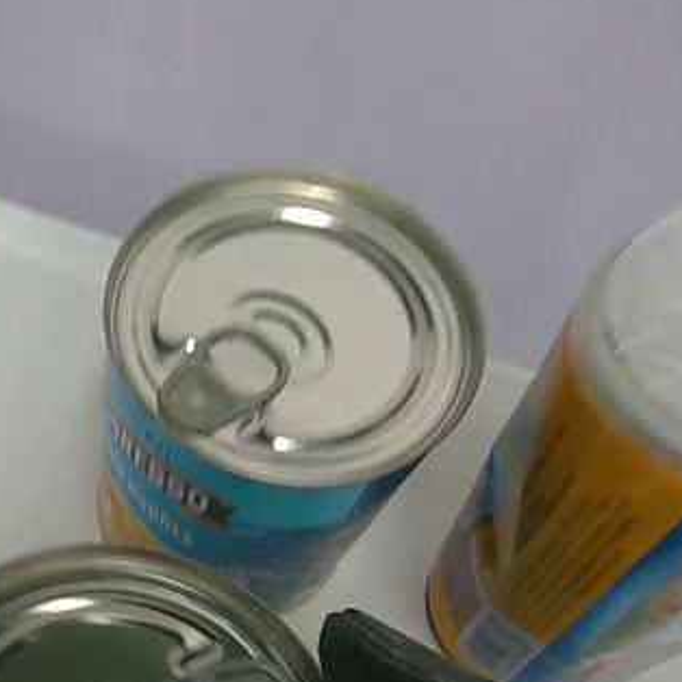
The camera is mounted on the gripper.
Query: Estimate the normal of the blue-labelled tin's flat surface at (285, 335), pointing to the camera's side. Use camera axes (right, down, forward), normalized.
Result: (0.25, -0.54, -0.81)
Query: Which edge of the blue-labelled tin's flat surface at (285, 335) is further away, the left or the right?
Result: Right
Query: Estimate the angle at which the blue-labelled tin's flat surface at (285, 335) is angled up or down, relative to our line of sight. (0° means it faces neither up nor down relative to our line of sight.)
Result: Up by 34°
